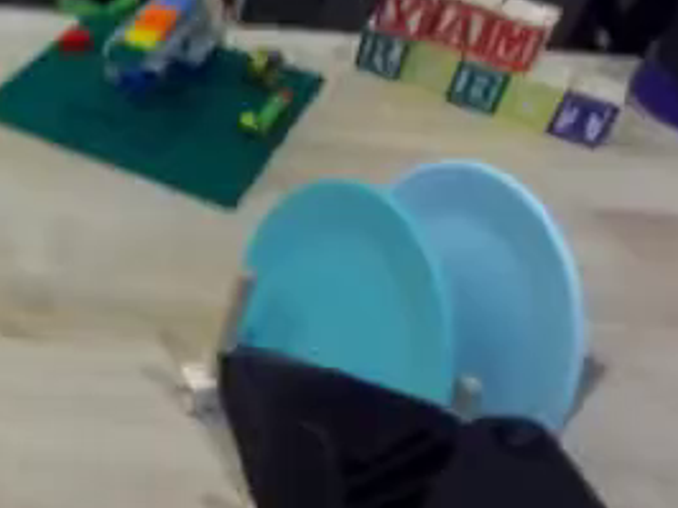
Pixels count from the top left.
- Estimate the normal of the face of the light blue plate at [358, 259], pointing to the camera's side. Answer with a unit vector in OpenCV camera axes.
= x=-0.76, y=0.02, z=-0.65
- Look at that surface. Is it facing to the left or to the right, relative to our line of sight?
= left
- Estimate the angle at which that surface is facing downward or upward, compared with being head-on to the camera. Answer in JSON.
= {"direction": "down", "degrees": 2}
